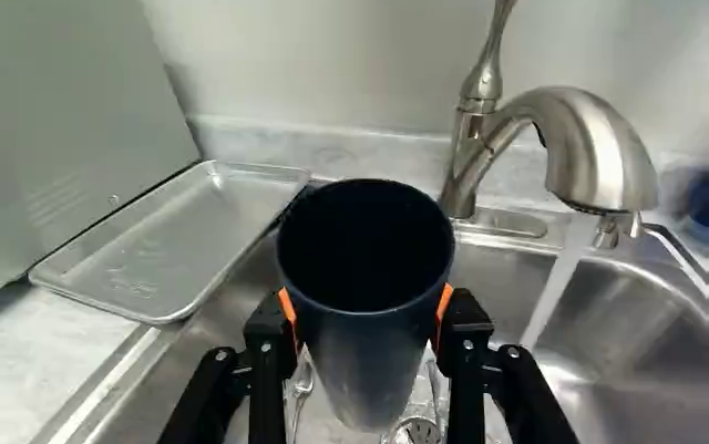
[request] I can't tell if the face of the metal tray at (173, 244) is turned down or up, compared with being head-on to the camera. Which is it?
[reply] Up.
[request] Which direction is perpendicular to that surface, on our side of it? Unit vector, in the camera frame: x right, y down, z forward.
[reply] [-0.04, -0.79, -0.61]
